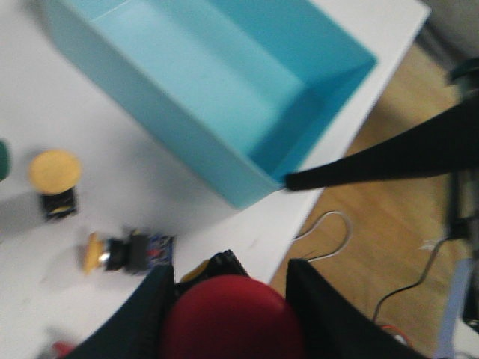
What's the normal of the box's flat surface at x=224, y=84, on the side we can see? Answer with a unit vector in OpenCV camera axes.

x=0.31, y=-0.31, z=-0.90

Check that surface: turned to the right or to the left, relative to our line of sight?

Right

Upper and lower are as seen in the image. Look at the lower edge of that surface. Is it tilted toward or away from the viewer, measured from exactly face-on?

Toward

